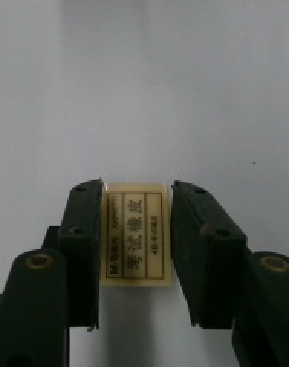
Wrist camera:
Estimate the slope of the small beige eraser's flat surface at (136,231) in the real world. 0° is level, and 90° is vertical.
9 degrees

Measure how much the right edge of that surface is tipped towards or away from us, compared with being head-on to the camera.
towards us by 1 degree

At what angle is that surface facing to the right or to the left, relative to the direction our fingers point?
to the left by 8 degrees

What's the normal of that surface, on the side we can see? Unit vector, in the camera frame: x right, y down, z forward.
x=0.01, y=-0.14, z=-0.99

